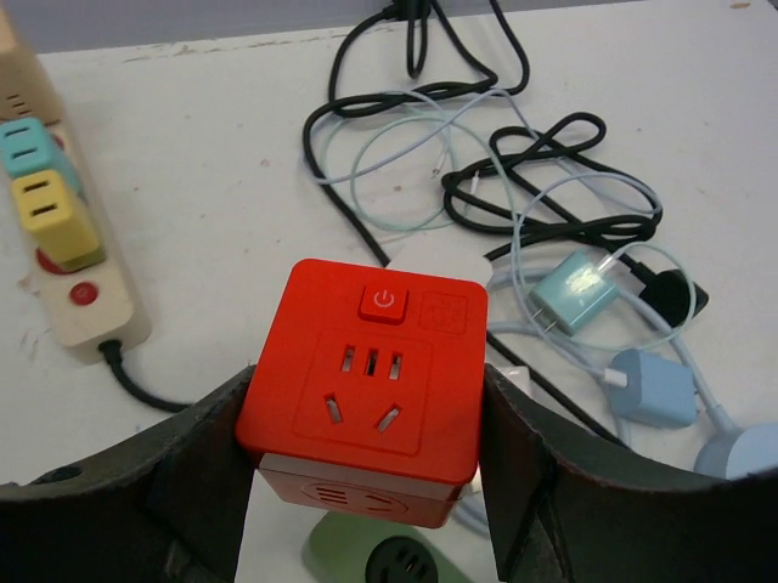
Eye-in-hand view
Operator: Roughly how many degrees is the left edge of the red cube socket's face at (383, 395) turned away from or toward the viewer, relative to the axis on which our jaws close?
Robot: 0 degrees.
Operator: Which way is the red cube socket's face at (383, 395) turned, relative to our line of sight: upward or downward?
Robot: Up.
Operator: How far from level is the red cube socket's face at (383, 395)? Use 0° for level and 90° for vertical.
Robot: 7 degrees.
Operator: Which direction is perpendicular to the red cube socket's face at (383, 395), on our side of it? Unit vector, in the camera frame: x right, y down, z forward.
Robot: x=0.00, y=-0.52, z=-0.86
